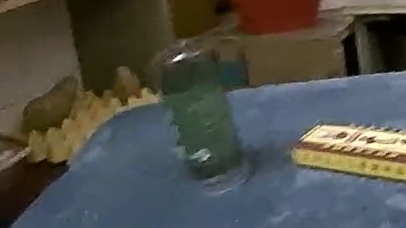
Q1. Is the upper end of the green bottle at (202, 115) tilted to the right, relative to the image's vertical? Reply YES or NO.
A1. NO

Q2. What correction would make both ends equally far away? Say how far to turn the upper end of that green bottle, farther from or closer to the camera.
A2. turn it farther from the camera by 19 degrees

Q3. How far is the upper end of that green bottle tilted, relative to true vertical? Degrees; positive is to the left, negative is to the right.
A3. 4

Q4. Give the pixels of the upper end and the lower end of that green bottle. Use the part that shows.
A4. (180, 40) and (226, 188)

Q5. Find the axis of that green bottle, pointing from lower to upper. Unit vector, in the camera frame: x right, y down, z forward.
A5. (-0.29, -0.90, -0.32)

